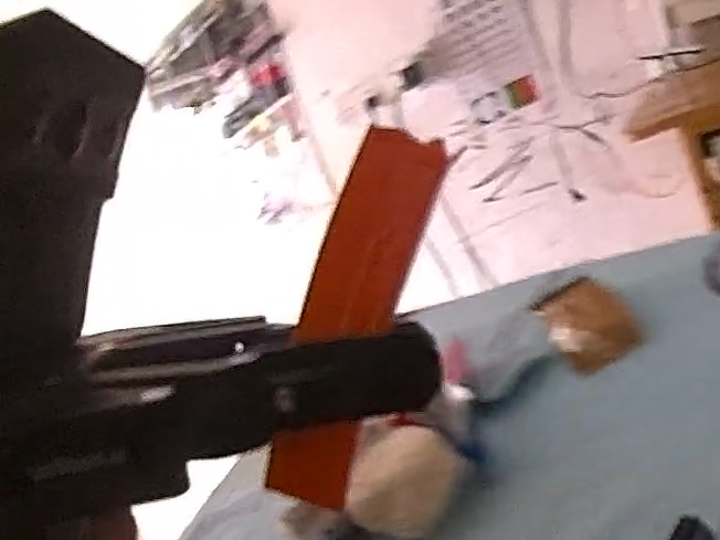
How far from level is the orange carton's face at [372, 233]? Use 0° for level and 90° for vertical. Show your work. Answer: Normal (right, down, forward): [-0.19, 0.03, -0.98]
Up: [-0.50, -0.85, -0.14]
Result: 78°.
